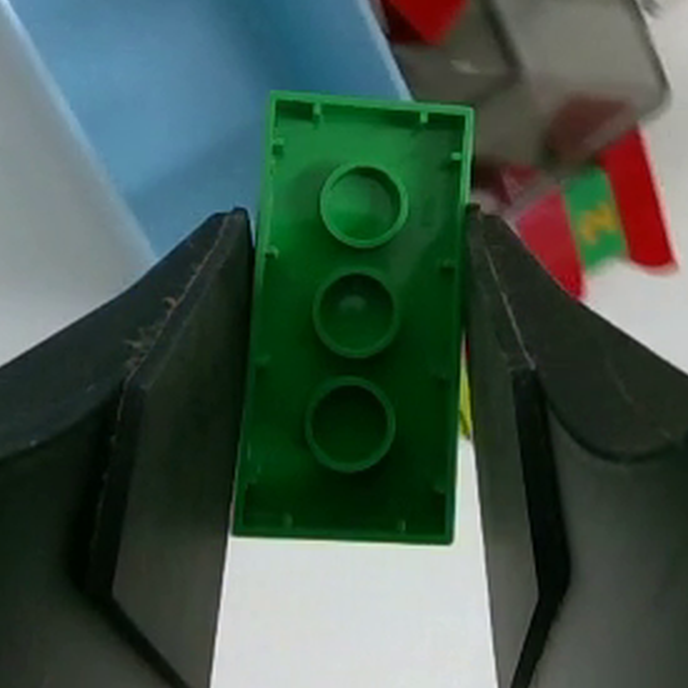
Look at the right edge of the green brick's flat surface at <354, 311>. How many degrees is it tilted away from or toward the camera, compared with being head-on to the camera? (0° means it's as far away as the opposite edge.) 4° away.
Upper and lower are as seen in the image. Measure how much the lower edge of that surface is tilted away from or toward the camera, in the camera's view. 5° toward.
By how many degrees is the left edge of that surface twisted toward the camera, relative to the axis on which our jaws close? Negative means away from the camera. 7
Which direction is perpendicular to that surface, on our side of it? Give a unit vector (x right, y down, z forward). x=0.06, y=-0.06, z=-1.00
